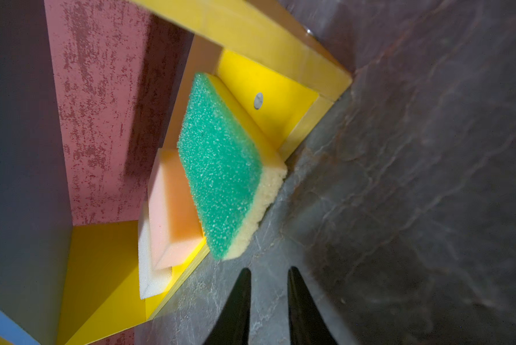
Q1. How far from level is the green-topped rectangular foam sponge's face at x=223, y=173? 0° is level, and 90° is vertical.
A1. 4 degrees

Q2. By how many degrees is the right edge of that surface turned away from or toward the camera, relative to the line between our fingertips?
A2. 47 degrees toward the camera

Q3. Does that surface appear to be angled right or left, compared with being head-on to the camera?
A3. Left

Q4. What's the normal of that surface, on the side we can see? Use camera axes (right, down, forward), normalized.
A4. [-0.75, -0.01, -0.66]

